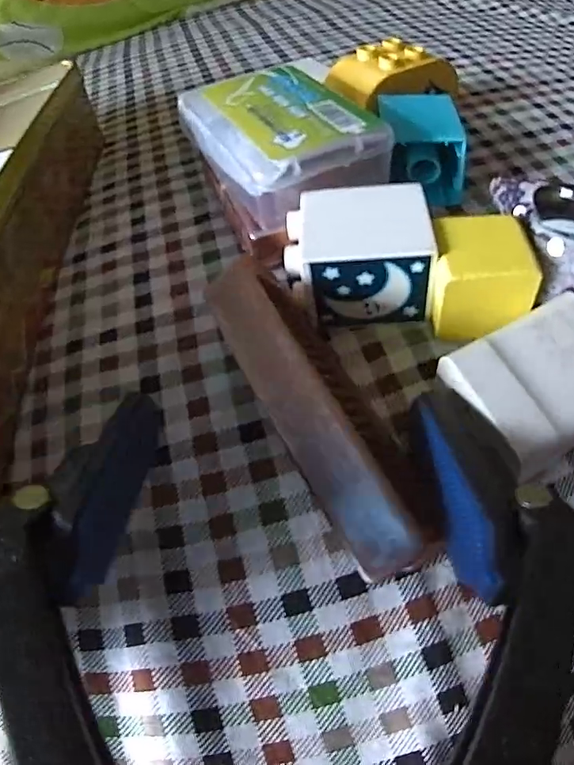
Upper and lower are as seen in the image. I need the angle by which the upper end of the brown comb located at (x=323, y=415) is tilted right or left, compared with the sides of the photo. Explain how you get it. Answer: Ends: upper (x=228, y=264); lower (x=421, y=562)
Result: 33° left.
